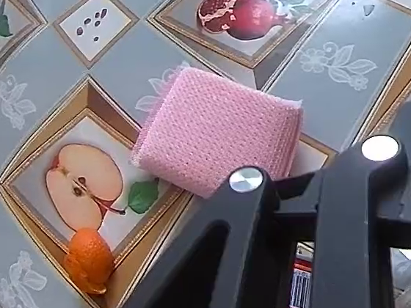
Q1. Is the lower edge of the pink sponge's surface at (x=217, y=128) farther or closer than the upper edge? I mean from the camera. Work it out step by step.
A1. Normal (right, down, forward): x=-0.30, y=-0.37, z=-0.88
Result: closer

